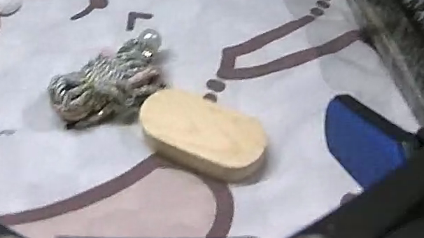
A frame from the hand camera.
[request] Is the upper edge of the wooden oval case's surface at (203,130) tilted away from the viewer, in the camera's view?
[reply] yes
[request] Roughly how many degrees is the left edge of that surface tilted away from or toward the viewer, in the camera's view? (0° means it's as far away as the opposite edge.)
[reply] away from the viewer by 2 degrees
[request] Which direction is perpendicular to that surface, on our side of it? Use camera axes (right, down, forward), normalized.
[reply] x=-0.02, y=-0.52, z=-0.85
